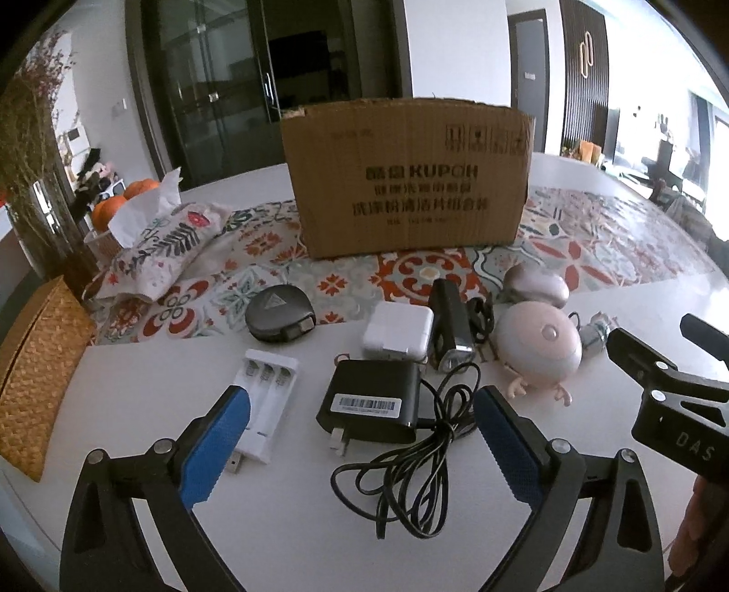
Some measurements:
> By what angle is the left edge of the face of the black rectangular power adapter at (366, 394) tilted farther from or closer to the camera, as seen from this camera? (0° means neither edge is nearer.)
14 degrees farther
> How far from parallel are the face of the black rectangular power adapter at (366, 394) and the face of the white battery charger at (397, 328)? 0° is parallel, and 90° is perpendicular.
9 degrees
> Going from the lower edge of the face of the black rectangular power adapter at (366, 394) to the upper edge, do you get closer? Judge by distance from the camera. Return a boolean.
false
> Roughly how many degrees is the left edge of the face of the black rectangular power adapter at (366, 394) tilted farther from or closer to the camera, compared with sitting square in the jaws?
13 degrees farther
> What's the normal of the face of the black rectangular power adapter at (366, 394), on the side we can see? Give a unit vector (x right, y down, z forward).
[-0.20, -0.80, -0.56]
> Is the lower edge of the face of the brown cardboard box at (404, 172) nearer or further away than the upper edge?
further away
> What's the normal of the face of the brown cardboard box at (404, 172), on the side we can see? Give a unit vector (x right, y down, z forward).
[0.06, 0.69, -0.72]
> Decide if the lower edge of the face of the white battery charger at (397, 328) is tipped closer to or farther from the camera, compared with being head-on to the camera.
closer
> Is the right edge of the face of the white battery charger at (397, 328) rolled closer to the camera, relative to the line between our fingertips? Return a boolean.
true
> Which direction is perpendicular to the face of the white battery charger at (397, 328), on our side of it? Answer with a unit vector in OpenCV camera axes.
[-0.13, -0.73, -0.67]
